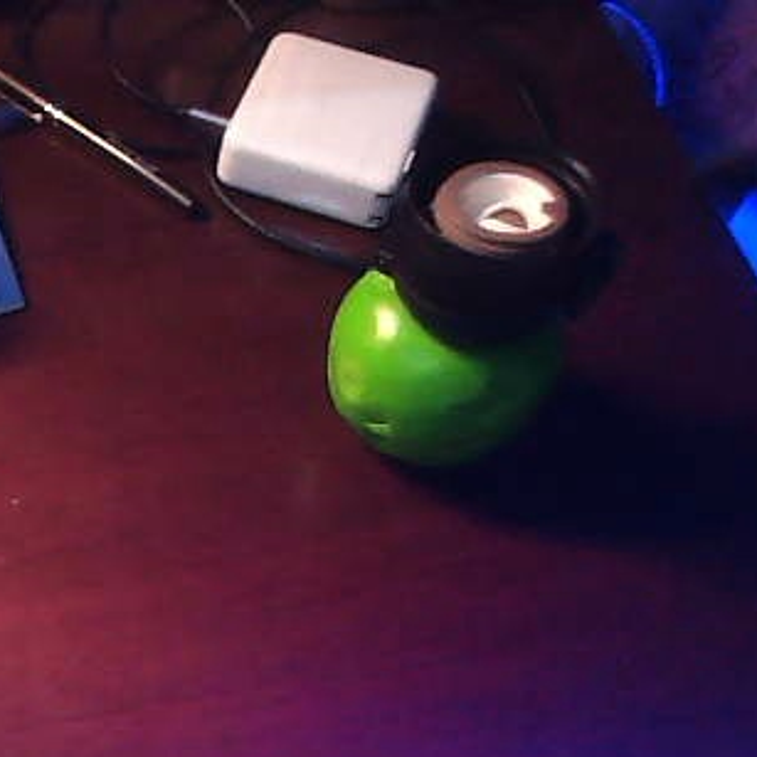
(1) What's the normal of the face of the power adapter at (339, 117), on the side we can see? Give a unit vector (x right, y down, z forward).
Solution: x=0.23, y=-0.60, z=-0.77
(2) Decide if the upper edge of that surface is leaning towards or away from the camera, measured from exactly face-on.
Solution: away
